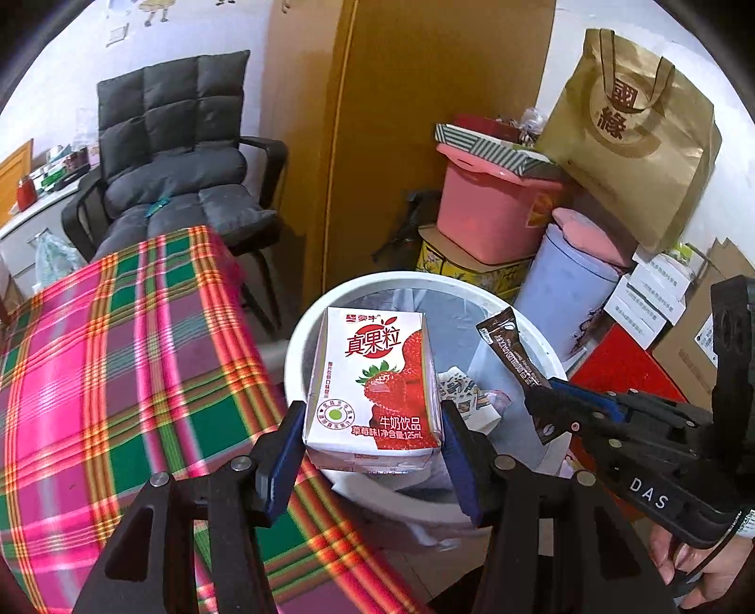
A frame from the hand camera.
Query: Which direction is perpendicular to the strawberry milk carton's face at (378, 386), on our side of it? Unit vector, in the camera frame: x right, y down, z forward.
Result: (0.08, -0.71, -0.70)
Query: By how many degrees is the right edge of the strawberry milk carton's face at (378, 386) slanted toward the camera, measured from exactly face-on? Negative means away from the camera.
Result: -5
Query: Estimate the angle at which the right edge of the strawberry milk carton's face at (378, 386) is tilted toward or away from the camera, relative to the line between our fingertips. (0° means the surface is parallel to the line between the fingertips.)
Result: 3 degrees away from the camera
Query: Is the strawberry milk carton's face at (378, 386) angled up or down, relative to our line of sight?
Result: up
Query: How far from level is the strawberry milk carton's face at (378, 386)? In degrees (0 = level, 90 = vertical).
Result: 4 degrees
